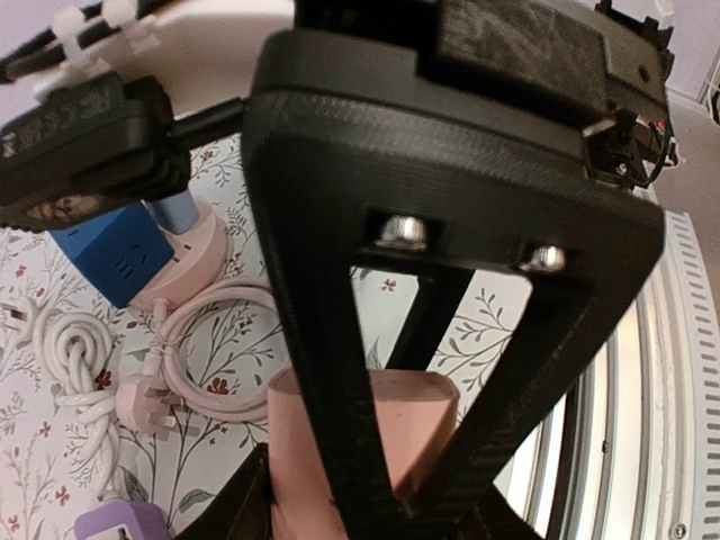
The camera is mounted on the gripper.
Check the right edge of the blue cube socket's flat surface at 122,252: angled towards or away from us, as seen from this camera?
Away from us
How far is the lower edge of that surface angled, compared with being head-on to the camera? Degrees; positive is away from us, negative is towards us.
26
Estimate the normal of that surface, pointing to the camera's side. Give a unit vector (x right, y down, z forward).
x=0.83, y=0.42, z=-0.36
